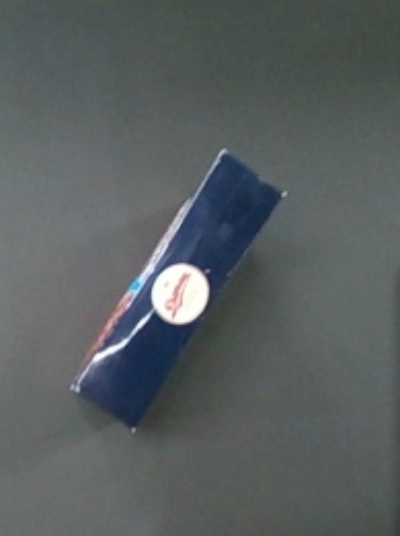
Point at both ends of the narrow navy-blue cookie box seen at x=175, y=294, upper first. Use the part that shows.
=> x=254, y=168 and x=103, y=409
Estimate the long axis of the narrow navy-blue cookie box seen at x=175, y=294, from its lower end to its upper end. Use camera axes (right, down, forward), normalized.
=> x=0.53, y=-0.85, z=0.08
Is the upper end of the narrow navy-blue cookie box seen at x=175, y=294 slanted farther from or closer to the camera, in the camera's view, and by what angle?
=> 2° farther
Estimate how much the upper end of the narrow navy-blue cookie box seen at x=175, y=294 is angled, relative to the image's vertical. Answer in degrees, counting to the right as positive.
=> 32
